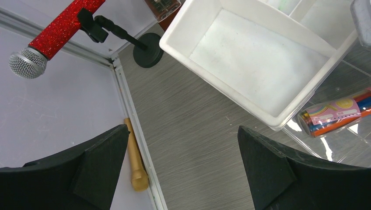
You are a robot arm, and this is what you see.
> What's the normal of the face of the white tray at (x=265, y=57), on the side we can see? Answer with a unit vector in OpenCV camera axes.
x=-0.44, y=-0.14, z=-0.89
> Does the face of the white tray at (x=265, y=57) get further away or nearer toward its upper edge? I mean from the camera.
further away
